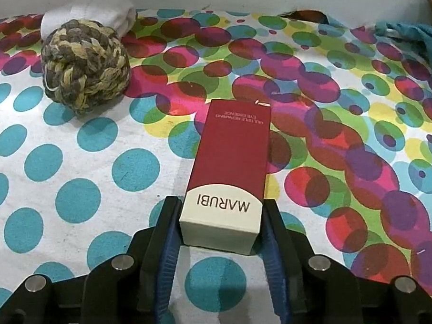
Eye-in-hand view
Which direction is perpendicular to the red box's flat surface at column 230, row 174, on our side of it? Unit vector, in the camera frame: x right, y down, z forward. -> x=-0.01, y=-0.53, z=-0.85
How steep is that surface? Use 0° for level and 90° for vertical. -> 3 deg
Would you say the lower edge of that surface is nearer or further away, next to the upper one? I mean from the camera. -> nearer
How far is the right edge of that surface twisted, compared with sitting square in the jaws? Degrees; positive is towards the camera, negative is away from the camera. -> 0
